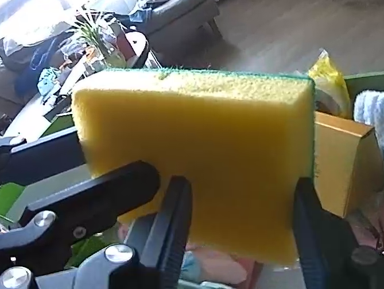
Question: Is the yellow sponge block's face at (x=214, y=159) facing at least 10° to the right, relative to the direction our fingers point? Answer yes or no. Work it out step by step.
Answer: Normal (right, down, forward): (-0.45, 0.42, -0.79)
Fingers: (0.13, -0.38, 0.92)
Result: no

